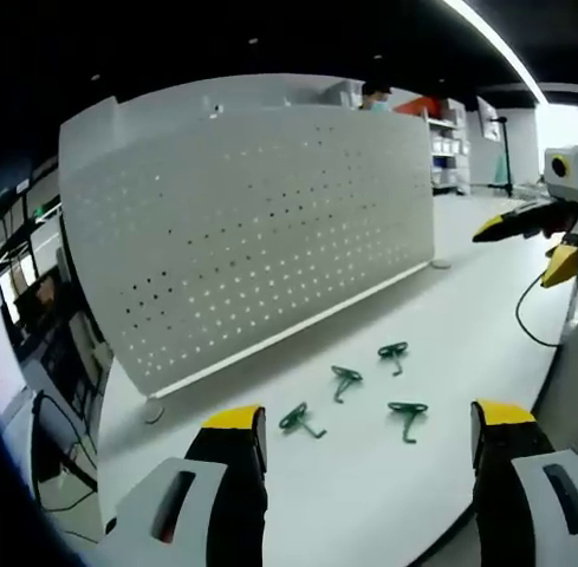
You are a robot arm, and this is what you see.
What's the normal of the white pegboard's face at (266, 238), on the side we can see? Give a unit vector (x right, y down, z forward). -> x=0.39, y=0.26, z=-0.88
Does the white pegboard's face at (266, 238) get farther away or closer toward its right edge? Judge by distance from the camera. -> Farther away.
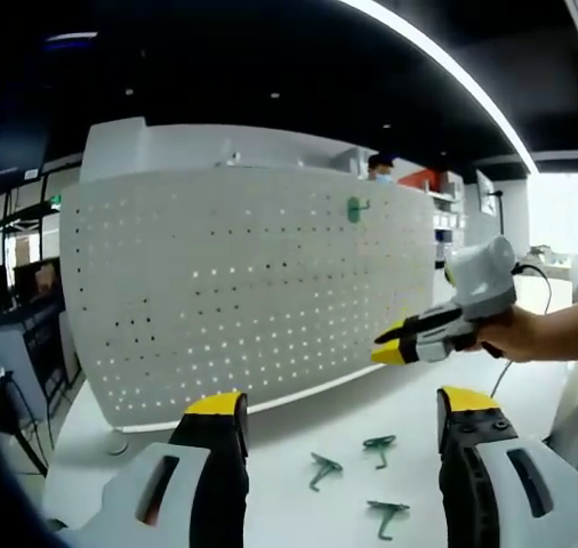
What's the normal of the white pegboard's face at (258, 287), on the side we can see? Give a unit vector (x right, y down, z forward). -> x=0.38, y=0.09, z=-0.92
